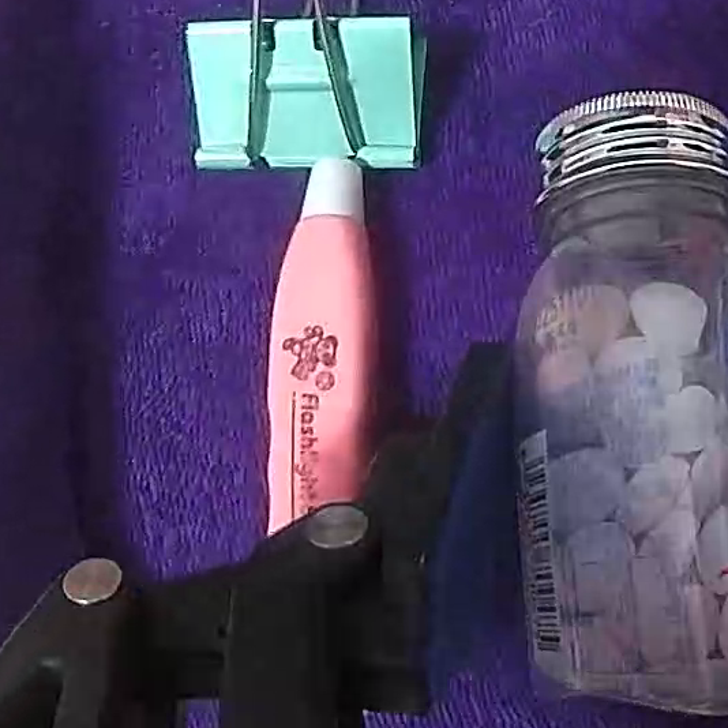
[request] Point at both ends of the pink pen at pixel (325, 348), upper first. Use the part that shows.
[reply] (343, 158) and (318, 538)
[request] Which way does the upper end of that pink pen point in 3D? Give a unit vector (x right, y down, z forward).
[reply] (0.06, -0.97, 0.24)
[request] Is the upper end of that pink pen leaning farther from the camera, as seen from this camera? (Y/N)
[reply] Y
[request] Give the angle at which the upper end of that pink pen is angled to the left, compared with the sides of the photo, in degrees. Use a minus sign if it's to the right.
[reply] -4
